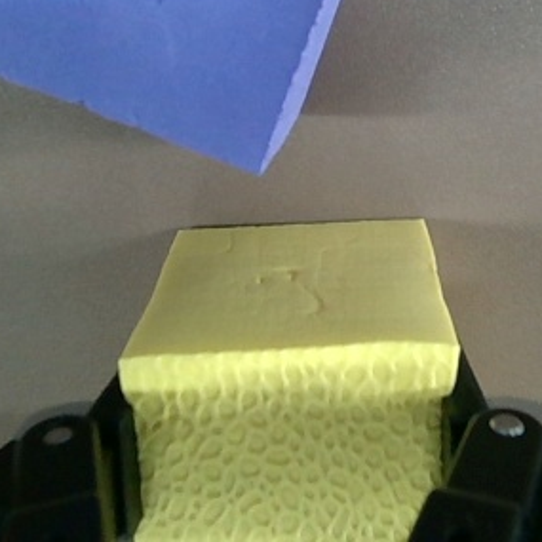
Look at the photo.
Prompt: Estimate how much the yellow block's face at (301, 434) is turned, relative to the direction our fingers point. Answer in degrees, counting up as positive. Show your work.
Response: Normal (right, down, forward): [-0.04, 0.33, -0.94]
Fingers: [0.09, -0.35, 0.93]
Result: 1

